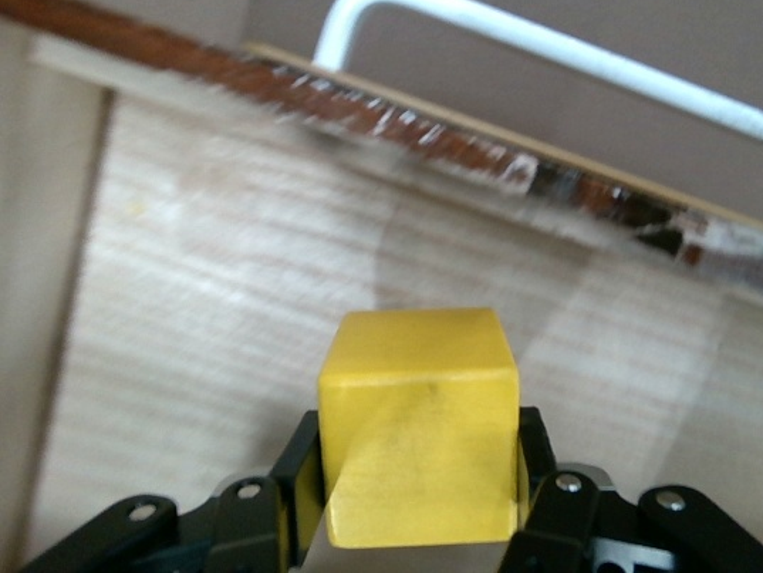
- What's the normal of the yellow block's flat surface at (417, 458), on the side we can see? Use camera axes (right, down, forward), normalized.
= (-0.09, 0.23, -0.97)
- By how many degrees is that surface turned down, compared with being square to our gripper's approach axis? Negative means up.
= 1
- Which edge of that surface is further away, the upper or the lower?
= The lower edge
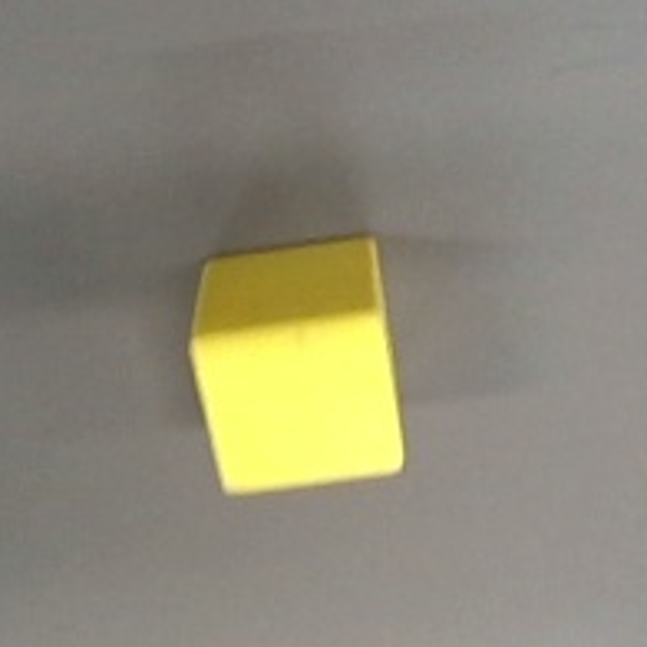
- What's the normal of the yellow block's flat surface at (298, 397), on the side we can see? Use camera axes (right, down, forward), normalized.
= (-0.06, 0.46, -0.89)
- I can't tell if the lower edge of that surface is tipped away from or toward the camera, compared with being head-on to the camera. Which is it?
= Away from the camera
